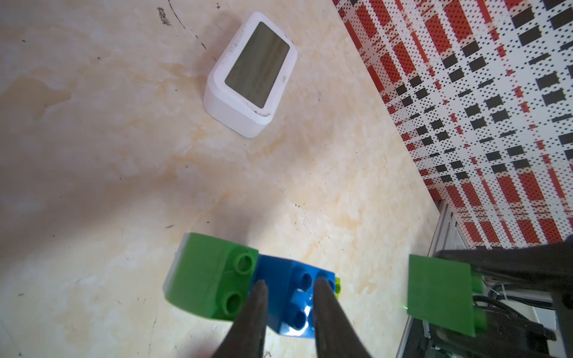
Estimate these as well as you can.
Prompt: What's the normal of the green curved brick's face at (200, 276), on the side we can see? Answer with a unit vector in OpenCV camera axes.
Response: (-0.36, -0.46, -0.81)

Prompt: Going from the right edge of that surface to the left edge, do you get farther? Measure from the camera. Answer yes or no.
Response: yes

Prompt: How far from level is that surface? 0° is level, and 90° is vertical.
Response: 55 degrees

